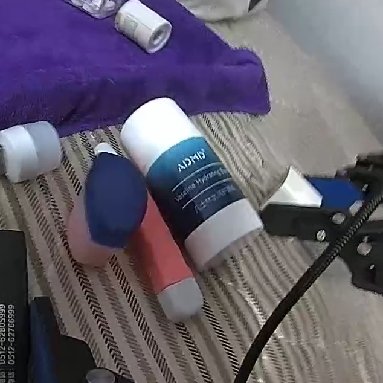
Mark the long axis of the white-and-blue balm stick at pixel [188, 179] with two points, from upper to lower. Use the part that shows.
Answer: [139, 107] and [231, 255]
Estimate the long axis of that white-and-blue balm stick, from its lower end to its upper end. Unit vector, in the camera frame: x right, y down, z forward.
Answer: [-0.51, -0.80, 0.32]
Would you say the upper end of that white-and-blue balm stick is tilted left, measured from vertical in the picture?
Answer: Yes
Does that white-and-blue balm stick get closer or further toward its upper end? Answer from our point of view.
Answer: Further
